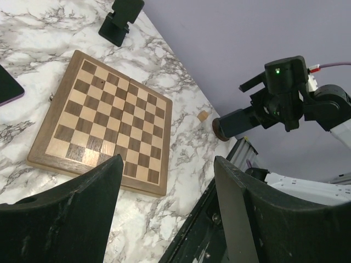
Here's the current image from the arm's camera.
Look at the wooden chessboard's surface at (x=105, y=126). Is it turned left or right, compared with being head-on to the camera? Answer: Right.
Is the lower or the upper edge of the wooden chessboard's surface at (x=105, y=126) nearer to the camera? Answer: The lower edge.
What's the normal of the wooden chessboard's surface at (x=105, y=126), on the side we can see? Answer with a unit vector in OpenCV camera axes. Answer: (0.61, -0.40, -0.68)
